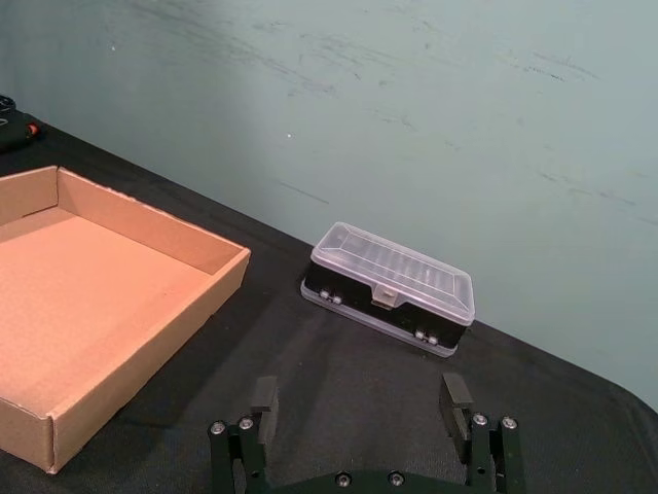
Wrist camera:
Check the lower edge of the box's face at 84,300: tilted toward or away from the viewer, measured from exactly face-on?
Toward

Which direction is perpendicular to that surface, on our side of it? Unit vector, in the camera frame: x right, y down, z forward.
x=0.31, y=-0.84, z=-0.45

